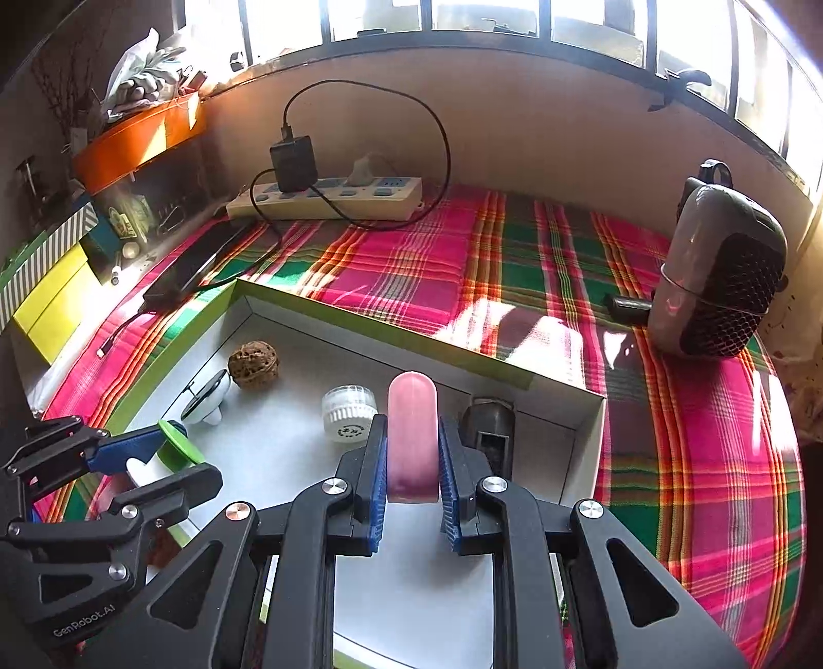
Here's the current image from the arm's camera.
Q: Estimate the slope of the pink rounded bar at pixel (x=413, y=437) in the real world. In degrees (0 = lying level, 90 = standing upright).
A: 16°
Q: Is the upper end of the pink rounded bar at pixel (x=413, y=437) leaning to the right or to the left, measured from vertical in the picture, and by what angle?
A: 0°
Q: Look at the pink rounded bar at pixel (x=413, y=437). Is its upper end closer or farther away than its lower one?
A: farther away
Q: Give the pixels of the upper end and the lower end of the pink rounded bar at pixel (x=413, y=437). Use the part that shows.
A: (x=413, y=371) and (x=412, y=503)
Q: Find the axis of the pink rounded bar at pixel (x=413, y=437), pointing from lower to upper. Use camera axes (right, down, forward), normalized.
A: (0.01, -0.89, 0.45)
